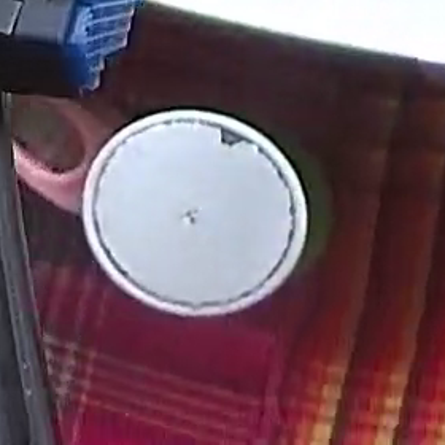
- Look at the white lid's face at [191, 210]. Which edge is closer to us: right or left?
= Right.
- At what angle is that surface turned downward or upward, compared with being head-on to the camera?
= 1 deg down.
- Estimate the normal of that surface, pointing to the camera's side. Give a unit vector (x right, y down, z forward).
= (-0.27, 0.03, -0.96)
